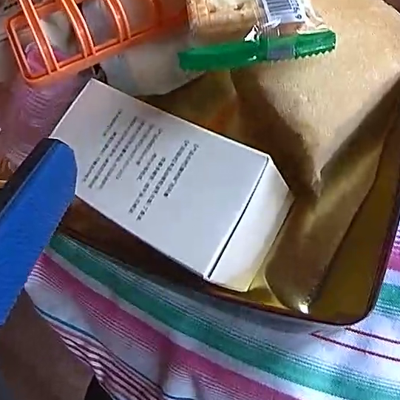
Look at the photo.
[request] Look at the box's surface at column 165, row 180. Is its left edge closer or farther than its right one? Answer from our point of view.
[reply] Farther
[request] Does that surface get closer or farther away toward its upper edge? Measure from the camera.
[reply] Farther away
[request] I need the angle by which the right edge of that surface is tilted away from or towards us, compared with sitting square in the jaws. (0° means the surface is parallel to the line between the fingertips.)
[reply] Towards us by 13 degrees
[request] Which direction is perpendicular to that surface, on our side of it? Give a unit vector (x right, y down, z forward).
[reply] [-0.33, -0.31, -0.89]
